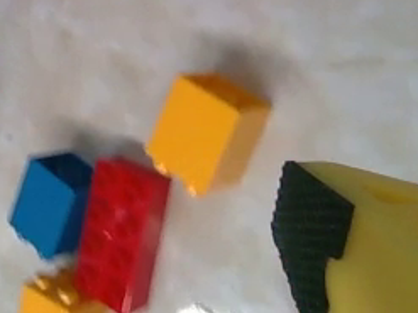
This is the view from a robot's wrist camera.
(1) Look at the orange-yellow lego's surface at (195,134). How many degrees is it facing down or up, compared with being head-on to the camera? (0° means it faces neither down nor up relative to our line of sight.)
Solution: down by 6 degrees
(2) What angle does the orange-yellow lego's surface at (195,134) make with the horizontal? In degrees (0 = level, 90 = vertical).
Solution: 1 degree
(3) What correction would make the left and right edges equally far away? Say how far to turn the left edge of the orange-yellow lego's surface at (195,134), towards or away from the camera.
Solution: turn it towards the camera by 29 degrees
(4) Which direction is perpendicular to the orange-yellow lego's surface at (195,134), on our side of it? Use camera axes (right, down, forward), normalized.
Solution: (-0.47, 0.12, -0.87)
